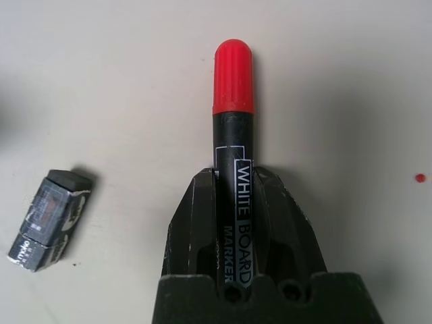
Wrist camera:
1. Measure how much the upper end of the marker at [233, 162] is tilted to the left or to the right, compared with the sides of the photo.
to the left by 1 degree
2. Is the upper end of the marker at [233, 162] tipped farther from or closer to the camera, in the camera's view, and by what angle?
farther from the camera by 5 degrees
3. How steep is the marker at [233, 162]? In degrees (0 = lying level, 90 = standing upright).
1 degree
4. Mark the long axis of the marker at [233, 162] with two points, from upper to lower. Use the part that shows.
[232, 39] and [235, 287]
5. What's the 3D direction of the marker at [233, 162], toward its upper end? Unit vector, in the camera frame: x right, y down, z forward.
x=-0.01, y=-1.00, z=0.08
